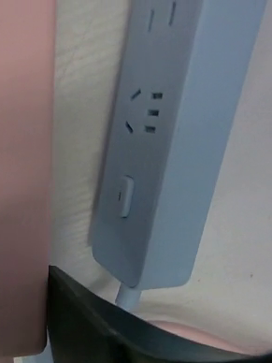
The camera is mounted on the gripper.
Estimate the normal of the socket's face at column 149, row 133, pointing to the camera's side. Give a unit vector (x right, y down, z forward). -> [-0.77, -0.07, -0.63]
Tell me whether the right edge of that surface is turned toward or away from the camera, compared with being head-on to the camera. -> Toward.
